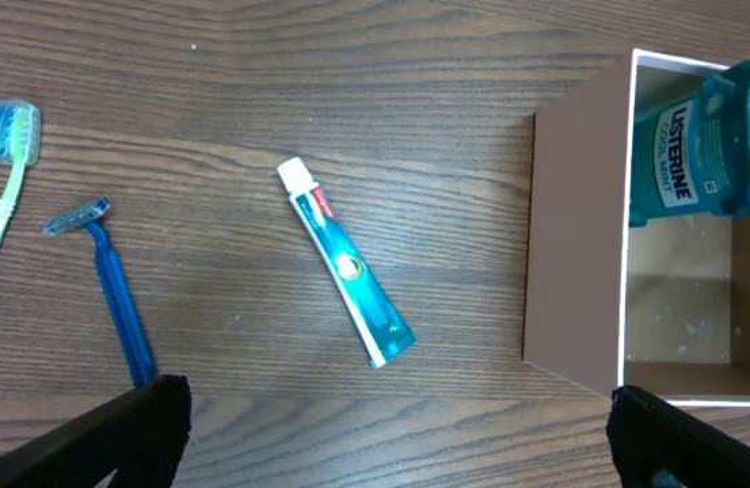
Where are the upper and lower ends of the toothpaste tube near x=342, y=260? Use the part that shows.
x=285, y=162 and x=398, y=355
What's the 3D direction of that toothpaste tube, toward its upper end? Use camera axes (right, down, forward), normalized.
x=-0.48, y=-0.86, z=-0.15
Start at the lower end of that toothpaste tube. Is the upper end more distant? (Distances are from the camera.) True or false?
false
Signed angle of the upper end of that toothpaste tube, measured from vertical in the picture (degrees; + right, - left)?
-30
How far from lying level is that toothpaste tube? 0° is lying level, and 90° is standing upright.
7 degrees
